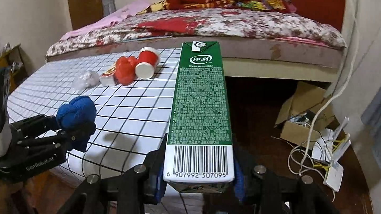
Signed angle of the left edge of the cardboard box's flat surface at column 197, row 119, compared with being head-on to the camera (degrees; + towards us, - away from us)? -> -5
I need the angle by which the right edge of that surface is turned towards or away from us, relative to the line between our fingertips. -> towards by 4 deg
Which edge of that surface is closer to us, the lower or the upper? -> lower
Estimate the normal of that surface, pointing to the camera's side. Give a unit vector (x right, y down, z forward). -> (-0.11, -0.61, -0.79)
